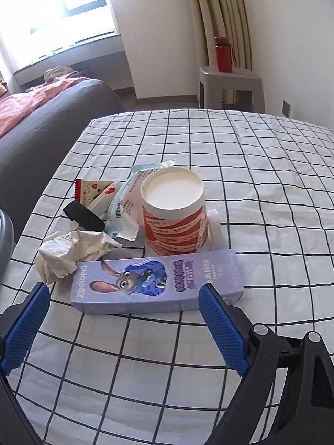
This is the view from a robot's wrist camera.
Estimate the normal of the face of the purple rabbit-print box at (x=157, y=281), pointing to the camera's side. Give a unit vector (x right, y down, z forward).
[-0.07, -0.64, -0.76]
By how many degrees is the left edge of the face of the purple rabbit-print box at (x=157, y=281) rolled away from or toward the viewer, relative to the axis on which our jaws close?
13° away from the viewer.
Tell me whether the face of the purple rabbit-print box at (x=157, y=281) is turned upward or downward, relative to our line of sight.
Upward.
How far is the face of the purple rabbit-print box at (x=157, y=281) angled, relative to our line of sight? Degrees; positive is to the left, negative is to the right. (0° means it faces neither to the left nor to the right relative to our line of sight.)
5
